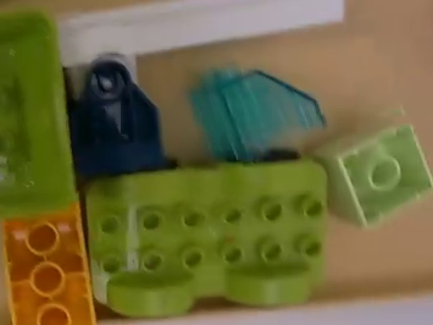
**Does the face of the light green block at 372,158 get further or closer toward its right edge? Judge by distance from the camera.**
Further

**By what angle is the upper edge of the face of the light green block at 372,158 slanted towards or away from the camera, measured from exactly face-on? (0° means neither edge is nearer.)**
Towards by 6°

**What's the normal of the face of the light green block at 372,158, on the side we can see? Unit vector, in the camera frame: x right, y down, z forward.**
x=0.35, y=0.08, z=-0.93

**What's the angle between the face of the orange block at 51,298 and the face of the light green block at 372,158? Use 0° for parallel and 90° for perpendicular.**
12°

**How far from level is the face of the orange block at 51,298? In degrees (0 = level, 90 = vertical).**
11°

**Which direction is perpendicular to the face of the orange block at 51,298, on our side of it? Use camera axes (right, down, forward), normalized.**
x=0.35, y=-0.13, z=-0.93

